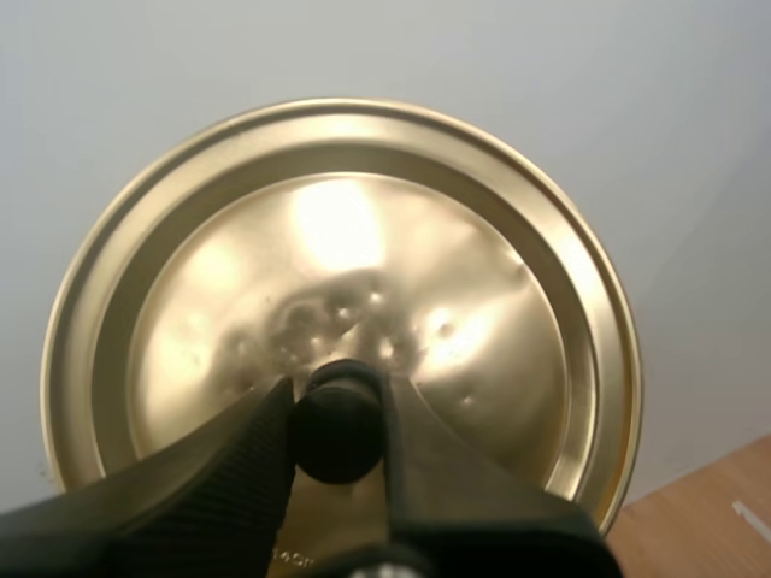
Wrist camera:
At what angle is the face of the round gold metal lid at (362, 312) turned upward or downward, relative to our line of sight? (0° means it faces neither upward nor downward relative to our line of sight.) 3° down
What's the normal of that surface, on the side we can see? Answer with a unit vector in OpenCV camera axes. (0.02, 0.01, -1.00)
